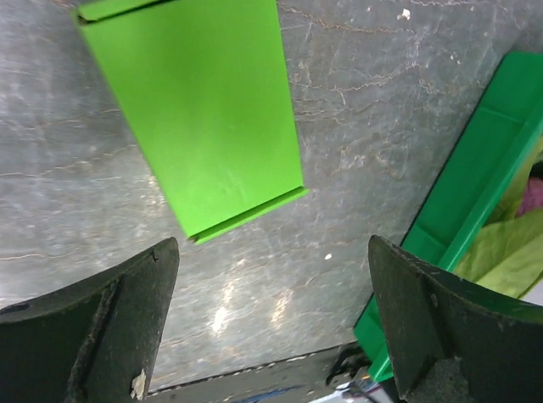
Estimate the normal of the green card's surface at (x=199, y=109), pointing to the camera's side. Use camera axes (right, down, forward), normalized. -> [0.43, 0.51, -0.75]
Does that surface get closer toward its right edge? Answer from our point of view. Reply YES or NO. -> NO
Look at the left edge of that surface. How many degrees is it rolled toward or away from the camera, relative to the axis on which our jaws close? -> 26° toward
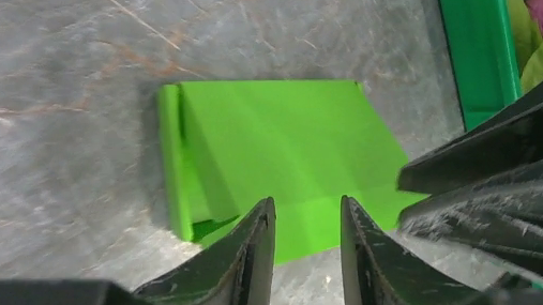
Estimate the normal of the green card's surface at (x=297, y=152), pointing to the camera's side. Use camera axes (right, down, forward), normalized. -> [0.34, -0.62, -0.70]
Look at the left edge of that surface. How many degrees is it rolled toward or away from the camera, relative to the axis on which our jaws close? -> 24° toward
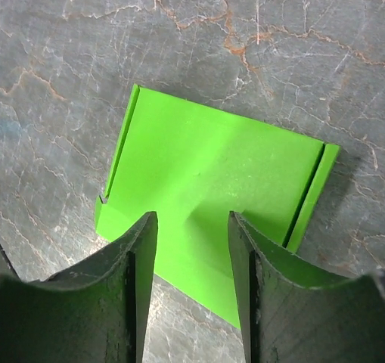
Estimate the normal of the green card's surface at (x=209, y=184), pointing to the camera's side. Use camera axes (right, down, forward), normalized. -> [-0.51, 0.00, -0.86]
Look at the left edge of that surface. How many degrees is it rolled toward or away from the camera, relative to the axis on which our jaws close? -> 31° away
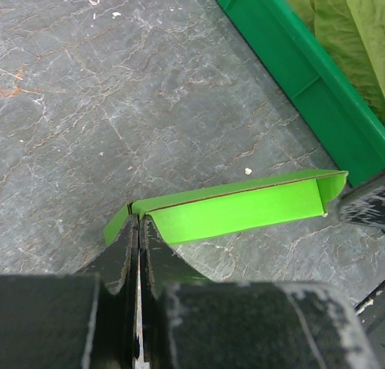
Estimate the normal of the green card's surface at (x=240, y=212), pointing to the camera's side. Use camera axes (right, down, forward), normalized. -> [0.43, 0.14, -0.89]
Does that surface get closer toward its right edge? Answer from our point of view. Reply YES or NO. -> NO
